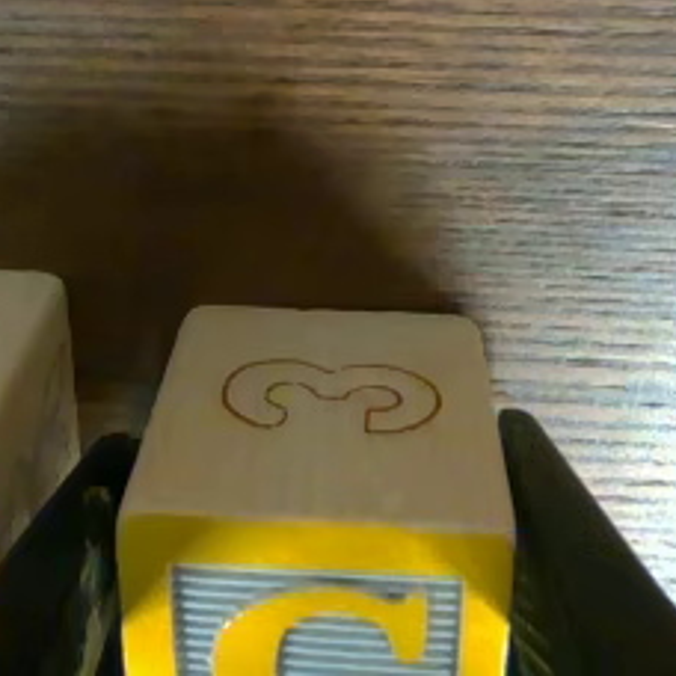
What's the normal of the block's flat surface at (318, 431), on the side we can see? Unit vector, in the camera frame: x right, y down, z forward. (0.03, -0.82, -0.57)
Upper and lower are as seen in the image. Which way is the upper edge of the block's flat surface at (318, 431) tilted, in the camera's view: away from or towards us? Away from us
